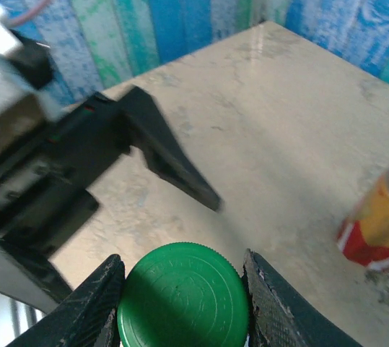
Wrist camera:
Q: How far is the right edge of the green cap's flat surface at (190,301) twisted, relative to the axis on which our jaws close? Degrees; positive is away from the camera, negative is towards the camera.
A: -2
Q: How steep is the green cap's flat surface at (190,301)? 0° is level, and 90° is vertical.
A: 8 deg.
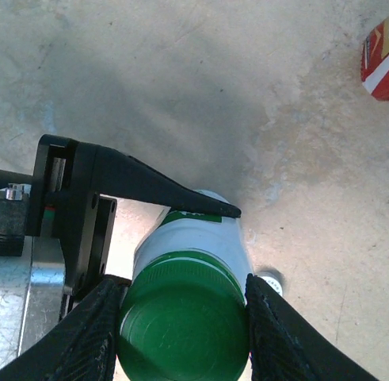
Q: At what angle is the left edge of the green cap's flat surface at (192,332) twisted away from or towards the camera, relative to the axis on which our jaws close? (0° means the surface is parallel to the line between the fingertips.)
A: Towards the camera by 2 deg.
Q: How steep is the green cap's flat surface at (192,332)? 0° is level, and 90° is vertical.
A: 8 deg.
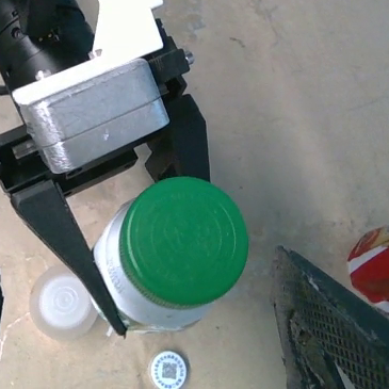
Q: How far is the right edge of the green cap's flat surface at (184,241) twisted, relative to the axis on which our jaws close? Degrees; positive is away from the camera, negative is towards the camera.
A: 8
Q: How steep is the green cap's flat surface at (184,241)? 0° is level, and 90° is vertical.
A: 9 deg.
